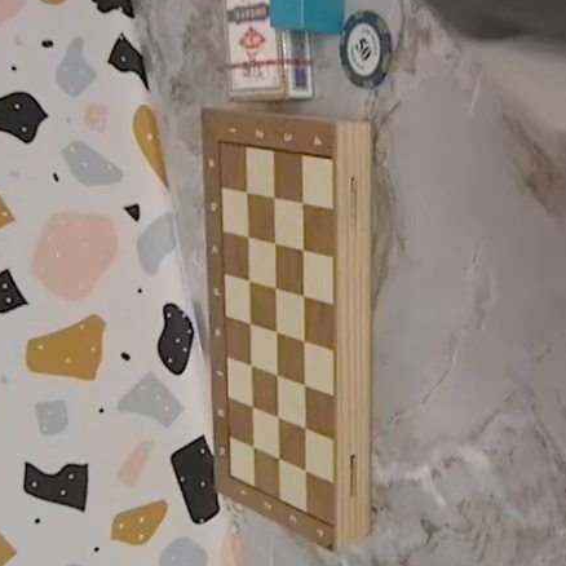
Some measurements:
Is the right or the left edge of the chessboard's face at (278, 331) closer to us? The right edge.
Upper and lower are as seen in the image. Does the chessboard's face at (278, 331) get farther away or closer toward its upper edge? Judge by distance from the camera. Closer.
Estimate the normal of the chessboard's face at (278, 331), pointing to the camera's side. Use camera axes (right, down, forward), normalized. (-0.77, 0.15, -0.62)
